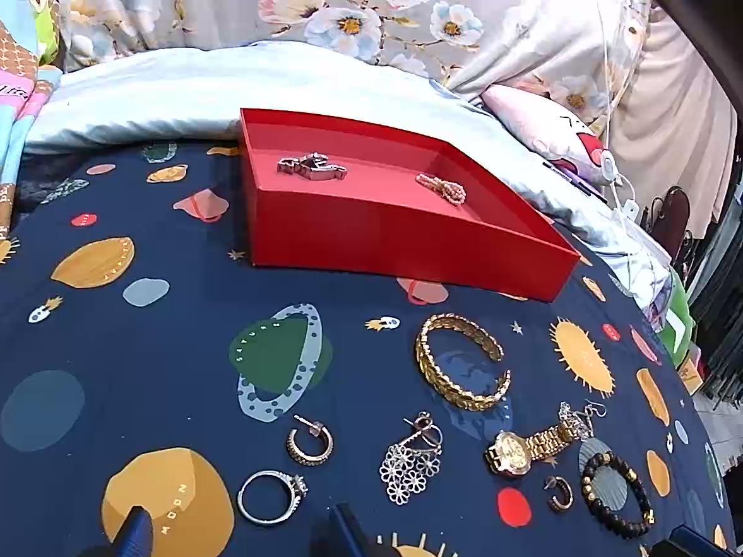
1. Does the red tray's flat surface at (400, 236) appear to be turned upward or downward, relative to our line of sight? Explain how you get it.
Normal (right, down, forward): [0.26, 0.61, -0.74]
Result: down
